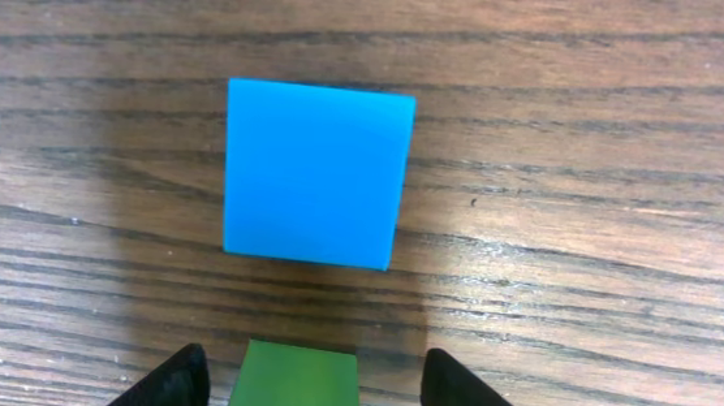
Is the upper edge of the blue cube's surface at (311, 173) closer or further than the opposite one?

closer

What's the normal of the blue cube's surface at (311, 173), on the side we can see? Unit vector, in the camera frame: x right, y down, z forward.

(0.05, 0.21, -0.98)

